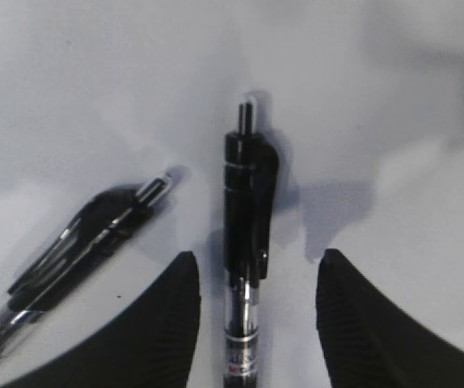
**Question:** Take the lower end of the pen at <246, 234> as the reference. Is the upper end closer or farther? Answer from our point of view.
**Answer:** Closer

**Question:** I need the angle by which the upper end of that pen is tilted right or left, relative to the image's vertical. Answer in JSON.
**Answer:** {"direction": "right", "degrees": 3}

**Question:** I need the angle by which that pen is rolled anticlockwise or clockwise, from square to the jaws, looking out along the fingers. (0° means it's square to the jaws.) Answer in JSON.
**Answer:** {"direction": "clockwise", "degrees": 3}

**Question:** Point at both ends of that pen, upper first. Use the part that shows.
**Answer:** <252, 96> and <239, 387>

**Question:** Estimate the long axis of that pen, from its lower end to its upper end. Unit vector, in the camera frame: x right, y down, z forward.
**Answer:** (0.03, -0.95, -0.32)

